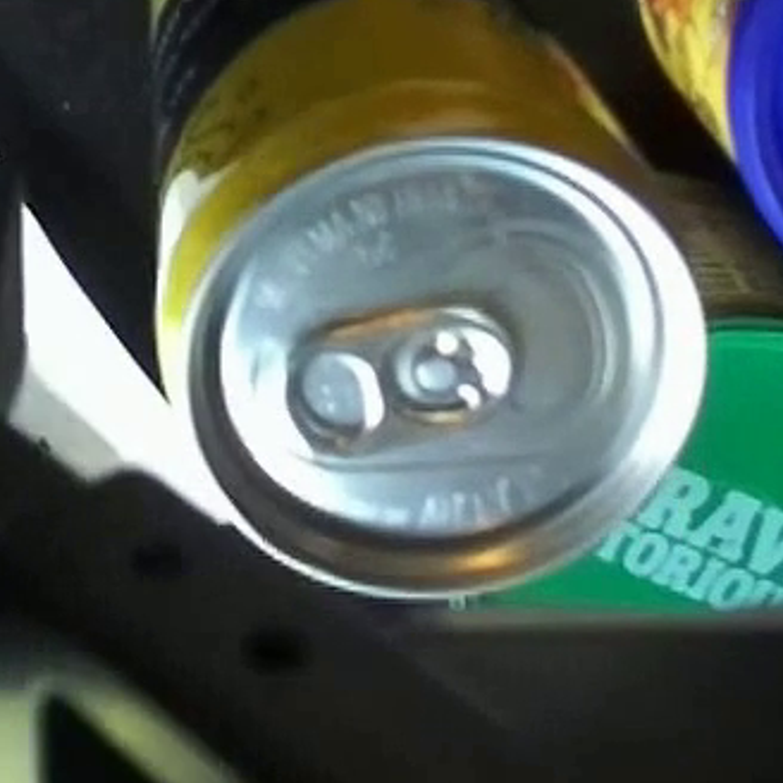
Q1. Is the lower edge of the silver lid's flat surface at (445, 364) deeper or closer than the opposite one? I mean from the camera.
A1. deeper

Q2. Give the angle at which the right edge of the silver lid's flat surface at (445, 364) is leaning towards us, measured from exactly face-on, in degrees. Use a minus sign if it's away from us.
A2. -5

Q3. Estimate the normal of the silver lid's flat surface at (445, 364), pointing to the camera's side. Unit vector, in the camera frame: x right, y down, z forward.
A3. x=0.05, y=0.45, z=-0.89

